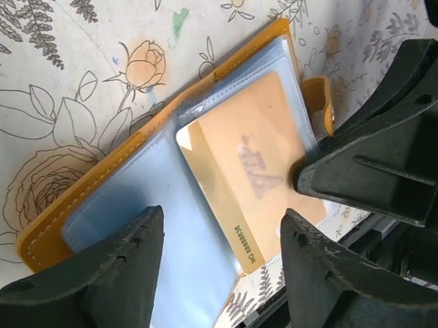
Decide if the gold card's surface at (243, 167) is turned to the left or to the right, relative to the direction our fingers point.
Right

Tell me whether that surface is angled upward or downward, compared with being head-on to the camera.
Down

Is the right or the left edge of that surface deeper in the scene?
Right

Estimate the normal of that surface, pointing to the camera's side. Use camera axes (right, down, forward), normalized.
x=0.54, y=0.24, z=-0.81

